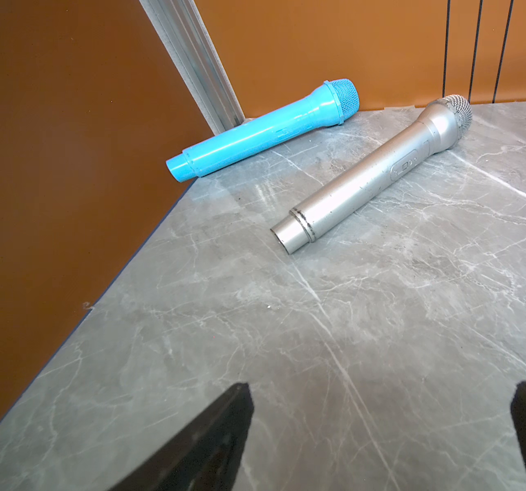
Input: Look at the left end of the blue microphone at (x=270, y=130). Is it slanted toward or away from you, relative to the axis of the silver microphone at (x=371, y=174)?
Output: Away
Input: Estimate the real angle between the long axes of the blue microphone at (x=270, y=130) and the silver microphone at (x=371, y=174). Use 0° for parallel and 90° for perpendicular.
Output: 14 deg
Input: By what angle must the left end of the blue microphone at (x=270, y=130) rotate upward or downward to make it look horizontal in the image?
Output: Turn it 23 deg up
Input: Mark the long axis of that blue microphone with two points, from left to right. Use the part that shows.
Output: (x=171, y=173) and (x=357, y=92)
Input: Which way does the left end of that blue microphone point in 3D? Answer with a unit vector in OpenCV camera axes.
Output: (-0.87, 0.46, 0.18)
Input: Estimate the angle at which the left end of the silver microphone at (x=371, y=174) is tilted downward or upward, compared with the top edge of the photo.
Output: 37 deg down
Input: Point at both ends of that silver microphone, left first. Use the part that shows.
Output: (x=280, y=243) and (x=468, y=101)
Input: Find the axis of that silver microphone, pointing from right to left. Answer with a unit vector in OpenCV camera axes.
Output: (-0.80, 0.60, 0.00)
